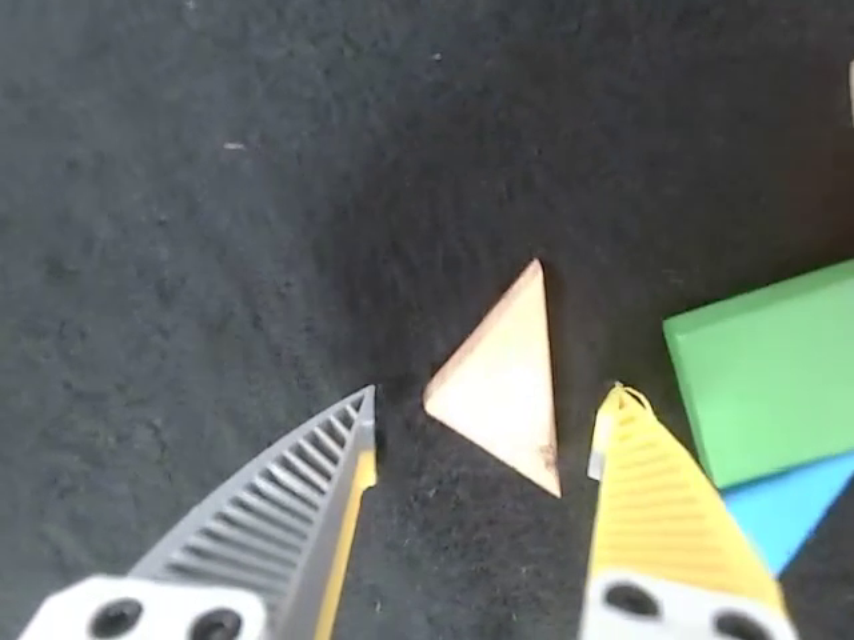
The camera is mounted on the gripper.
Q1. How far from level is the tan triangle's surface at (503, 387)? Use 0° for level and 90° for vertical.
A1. 1°

